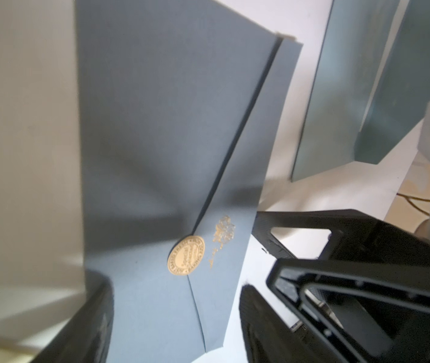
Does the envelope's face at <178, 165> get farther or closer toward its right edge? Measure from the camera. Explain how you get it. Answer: Normal (right, down, forward): x=0.64, y=0.38, z=-0.67
Result: farther
